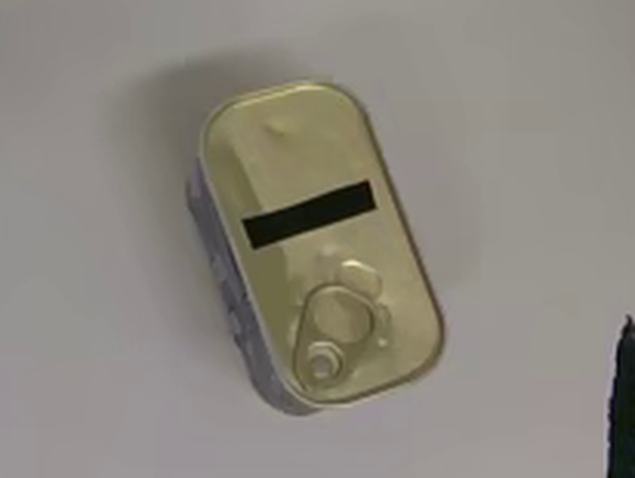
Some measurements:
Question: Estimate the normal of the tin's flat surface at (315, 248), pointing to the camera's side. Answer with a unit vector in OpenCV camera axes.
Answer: (0.23, -0.23, -0.95)

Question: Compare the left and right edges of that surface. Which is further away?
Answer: right

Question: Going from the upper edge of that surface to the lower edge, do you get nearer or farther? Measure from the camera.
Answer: nearer

